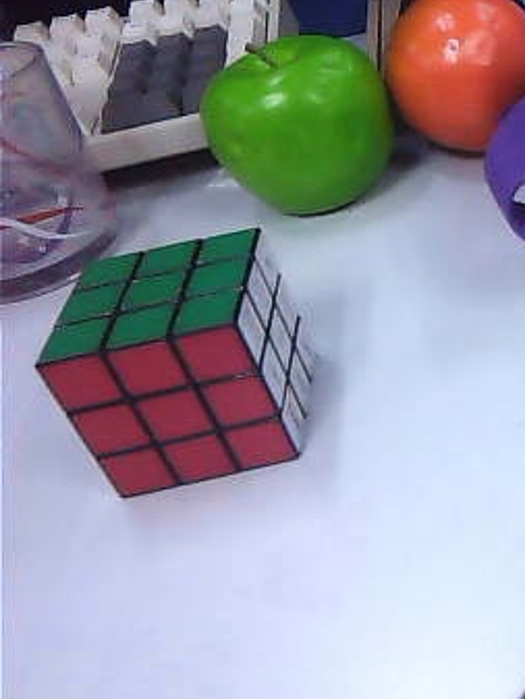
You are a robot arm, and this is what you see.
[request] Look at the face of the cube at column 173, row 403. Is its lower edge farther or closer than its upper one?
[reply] Farther.
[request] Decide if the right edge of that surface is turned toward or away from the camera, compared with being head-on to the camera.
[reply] Toward.
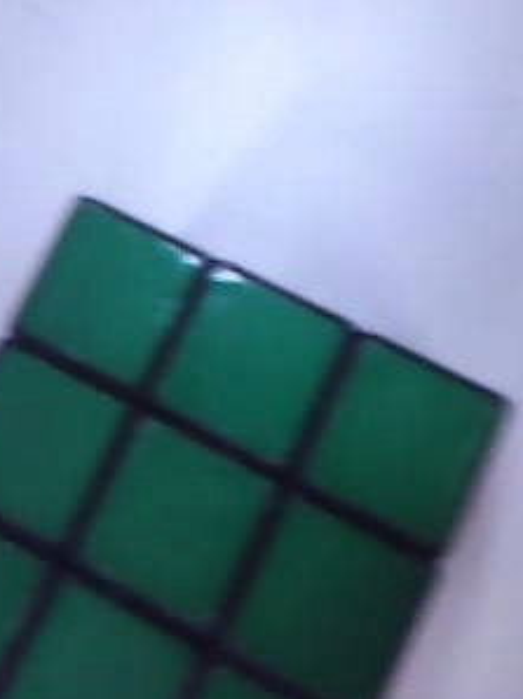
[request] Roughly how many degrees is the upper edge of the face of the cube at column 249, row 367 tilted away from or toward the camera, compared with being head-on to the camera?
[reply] Away by 2 degrees.
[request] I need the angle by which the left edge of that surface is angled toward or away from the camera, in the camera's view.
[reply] Away by 5 degrees.
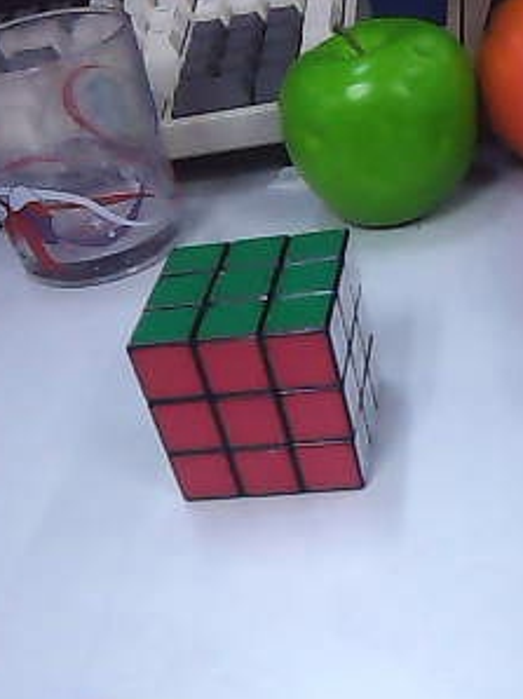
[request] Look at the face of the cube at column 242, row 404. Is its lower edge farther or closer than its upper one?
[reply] Farther.
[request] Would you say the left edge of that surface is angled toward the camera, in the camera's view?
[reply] No.
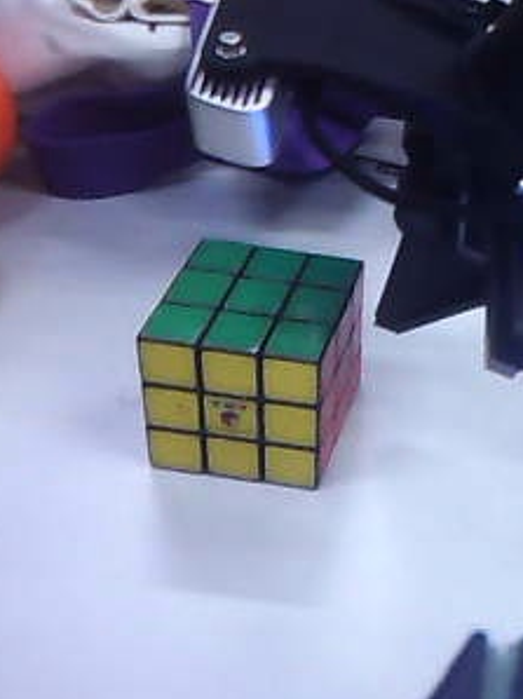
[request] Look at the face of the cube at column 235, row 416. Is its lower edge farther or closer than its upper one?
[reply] Farther.
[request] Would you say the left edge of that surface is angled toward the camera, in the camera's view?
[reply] No.
